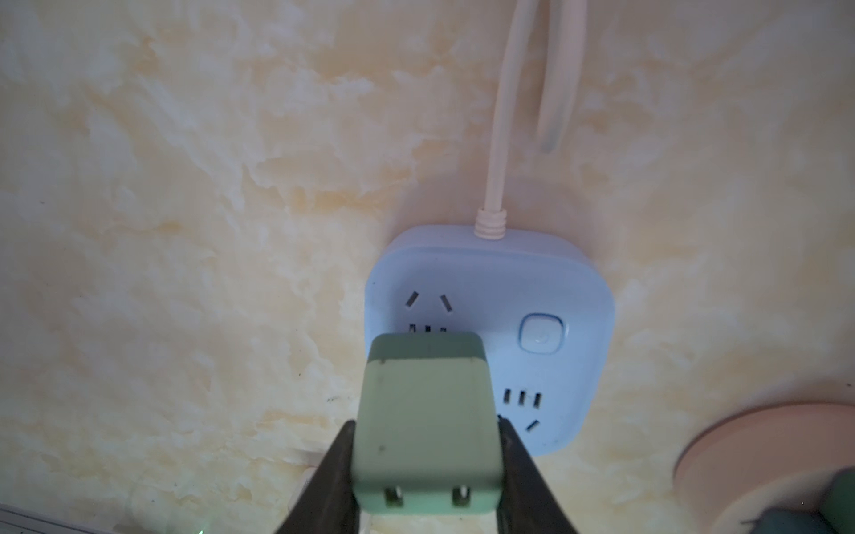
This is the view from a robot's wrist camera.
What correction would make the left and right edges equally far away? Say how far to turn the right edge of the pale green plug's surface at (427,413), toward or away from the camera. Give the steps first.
Normal (right, down, forward): [-0.05, -0.85, -0.52]
Result: turn it 4° away from the camera

